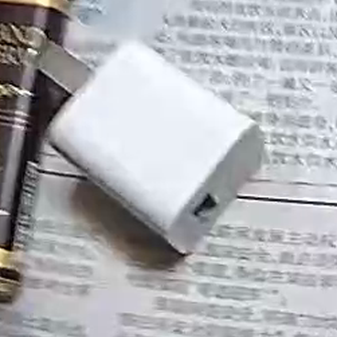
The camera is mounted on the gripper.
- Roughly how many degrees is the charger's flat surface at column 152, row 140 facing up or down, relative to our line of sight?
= Up by 15 degrees.
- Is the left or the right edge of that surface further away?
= Left.
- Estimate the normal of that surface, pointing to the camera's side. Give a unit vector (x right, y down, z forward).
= x=-0.17, y=-0.22, z=-0.96
